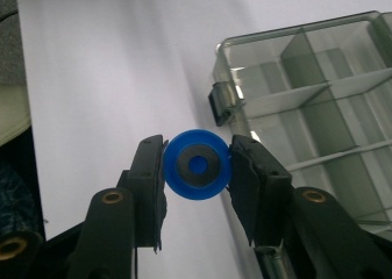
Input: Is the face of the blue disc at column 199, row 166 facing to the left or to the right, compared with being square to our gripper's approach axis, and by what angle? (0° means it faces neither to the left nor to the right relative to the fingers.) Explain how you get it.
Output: Normal (right, down, forward): [0.05, 0.10, -0.99]
Fingers: [-0.08, -0.31, 0.95]
Result: 2 degrees left.
